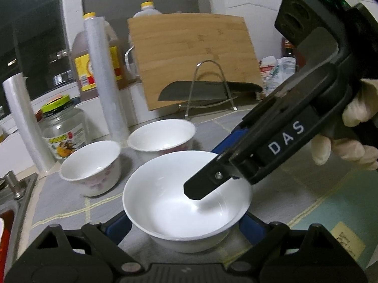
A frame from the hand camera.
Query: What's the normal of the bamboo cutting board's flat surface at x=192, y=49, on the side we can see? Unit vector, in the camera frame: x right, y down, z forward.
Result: [0.37, 0.08, -0.93]
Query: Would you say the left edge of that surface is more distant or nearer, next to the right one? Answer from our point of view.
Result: nearer
